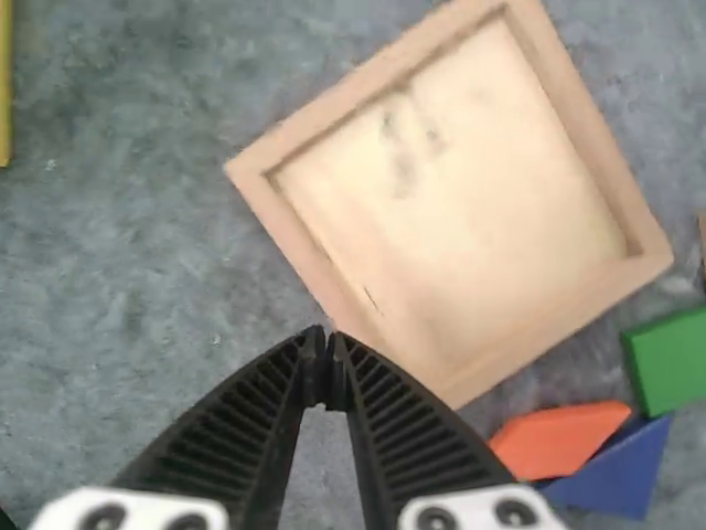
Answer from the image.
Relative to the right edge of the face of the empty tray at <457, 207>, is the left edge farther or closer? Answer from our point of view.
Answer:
closer
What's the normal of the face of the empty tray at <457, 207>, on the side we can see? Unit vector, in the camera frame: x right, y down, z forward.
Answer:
(0.08, 0.15, -0.99)
